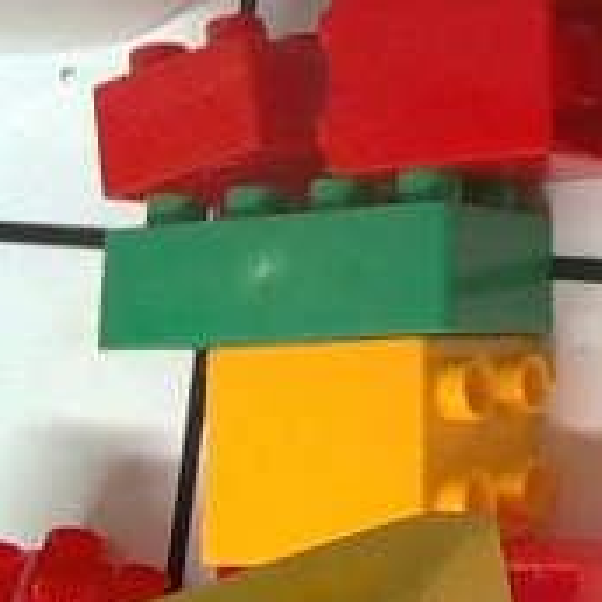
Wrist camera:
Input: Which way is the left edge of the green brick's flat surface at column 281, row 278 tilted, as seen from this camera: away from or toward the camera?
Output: away from the camera
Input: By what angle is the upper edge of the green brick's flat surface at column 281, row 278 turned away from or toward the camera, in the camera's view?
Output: away from the camera by 4 deg
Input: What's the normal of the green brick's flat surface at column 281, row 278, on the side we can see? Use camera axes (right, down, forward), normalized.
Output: x=-0.63, y=-0.04, z=-0.78
